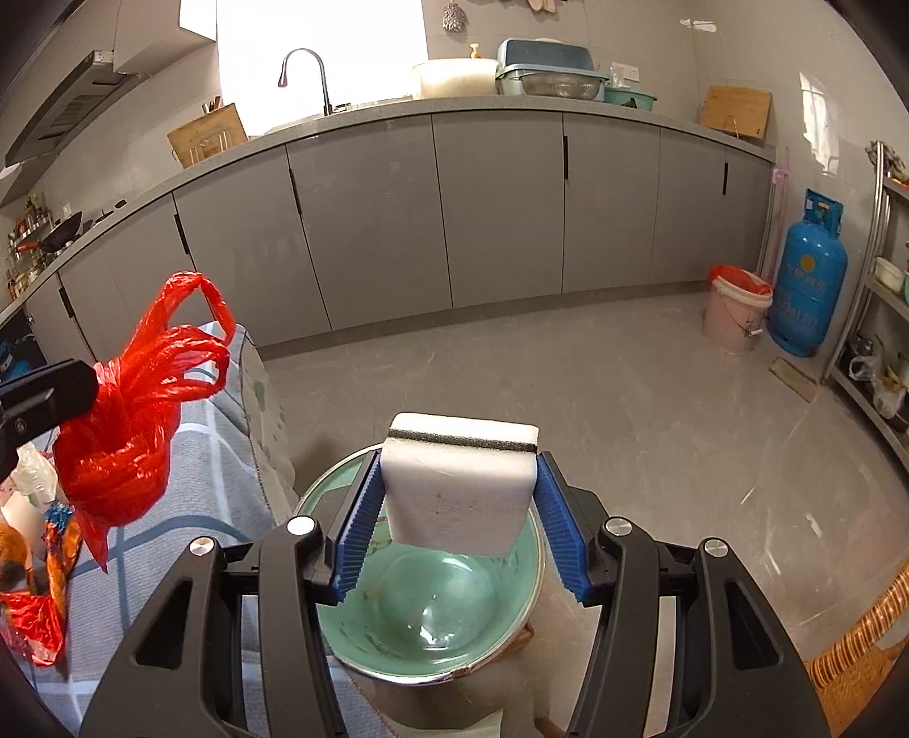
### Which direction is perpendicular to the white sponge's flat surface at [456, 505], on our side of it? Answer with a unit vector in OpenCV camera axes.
x=-0.13, y=0.50, z=-0.86

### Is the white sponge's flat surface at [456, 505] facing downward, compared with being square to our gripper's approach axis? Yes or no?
yes

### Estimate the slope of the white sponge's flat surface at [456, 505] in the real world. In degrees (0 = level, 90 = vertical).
81 degrees

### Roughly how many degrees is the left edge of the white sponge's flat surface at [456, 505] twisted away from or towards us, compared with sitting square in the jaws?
away from us by 7 degrees

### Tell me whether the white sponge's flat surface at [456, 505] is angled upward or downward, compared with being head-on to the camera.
downward

